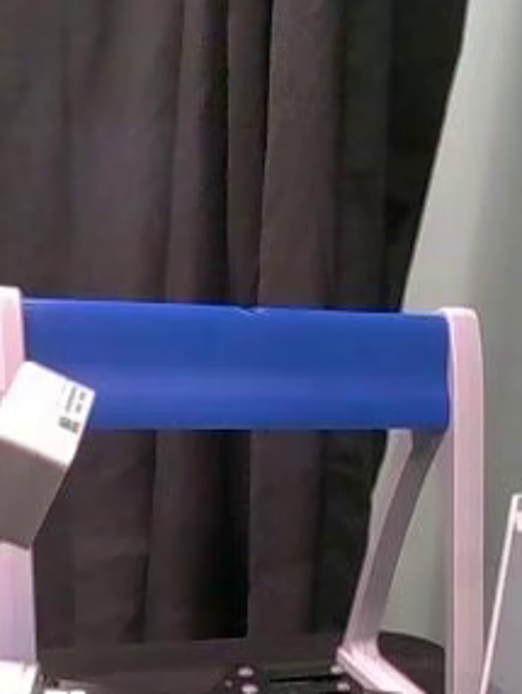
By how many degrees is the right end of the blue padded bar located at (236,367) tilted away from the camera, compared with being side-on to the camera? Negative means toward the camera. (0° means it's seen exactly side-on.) 23
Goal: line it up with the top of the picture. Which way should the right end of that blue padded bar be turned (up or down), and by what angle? Turn it up by 4°.
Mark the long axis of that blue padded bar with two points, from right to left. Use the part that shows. (452,383) and (21,353)
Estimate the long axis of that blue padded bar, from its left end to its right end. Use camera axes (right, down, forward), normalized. [0.92, 0.08, 0.39]
